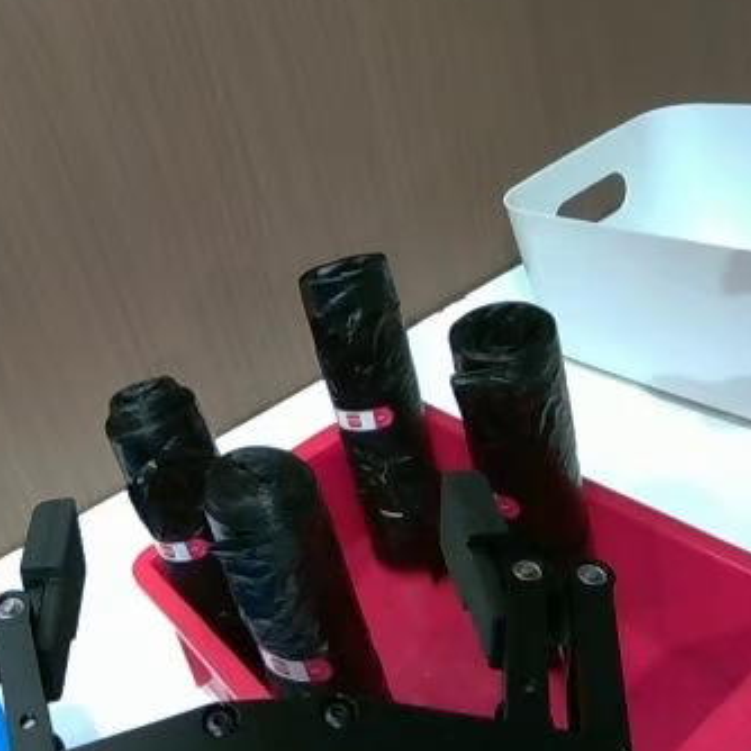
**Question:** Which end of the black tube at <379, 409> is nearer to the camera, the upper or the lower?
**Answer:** the upper end

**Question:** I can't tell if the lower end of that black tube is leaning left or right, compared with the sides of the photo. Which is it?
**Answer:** right

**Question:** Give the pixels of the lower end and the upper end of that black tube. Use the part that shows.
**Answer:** <421, 571> and <341, 259>

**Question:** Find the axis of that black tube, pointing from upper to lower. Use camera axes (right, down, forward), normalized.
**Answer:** (0.21, 0.89, 0.41)

